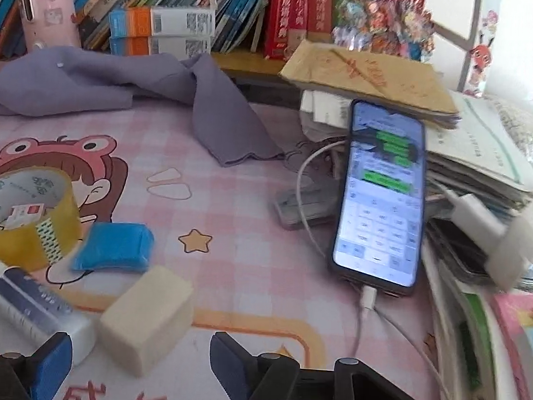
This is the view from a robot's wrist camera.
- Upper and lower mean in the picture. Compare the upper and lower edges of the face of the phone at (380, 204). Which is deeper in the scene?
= Upper.
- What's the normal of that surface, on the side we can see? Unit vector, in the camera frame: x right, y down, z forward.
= [0.02, -0.40, -0.91]
